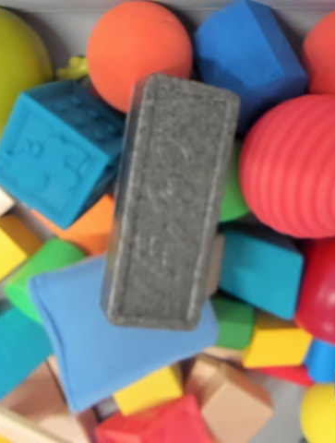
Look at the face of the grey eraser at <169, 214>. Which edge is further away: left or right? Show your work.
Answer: Normal (right, down, forward): [0.25, 0.16, -0.95]
Result: Right.
